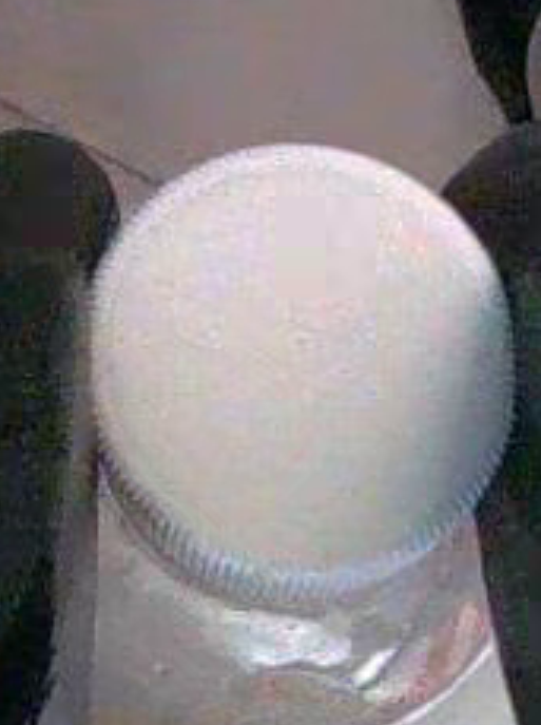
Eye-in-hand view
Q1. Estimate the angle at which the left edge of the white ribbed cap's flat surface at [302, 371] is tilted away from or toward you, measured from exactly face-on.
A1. Toward me by 4°.

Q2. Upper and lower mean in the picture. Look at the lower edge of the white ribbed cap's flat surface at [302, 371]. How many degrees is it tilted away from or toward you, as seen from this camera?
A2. Toward me by 7°.

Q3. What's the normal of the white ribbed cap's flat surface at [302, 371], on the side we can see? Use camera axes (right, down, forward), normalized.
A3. [0.05, -0.13, -0.99]

